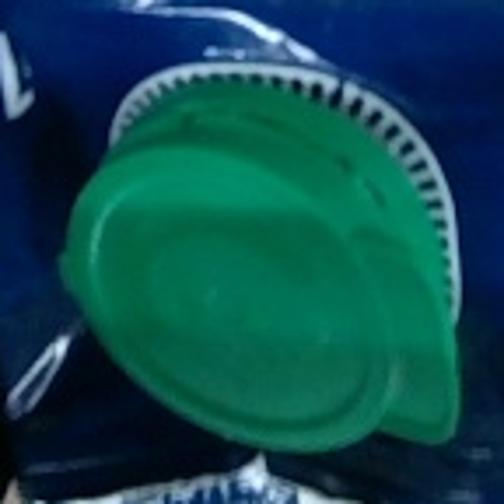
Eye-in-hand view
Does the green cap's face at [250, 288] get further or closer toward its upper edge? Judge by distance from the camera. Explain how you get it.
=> Normal (right, down, forward): [-0.14, 0.60, -0.79]
Result: Closer
